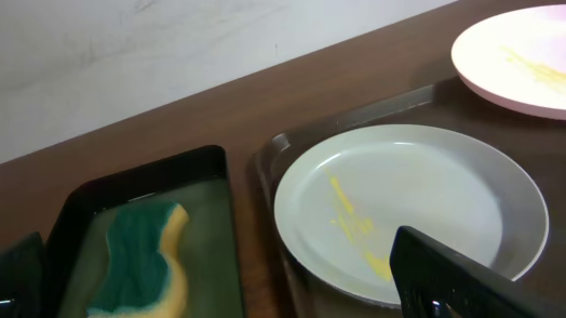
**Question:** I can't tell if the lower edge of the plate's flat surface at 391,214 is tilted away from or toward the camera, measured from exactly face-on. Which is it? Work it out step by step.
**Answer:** Normal (right, down, forward): x=-0.22, y=-0.76, z=-0.61
Result: Toward

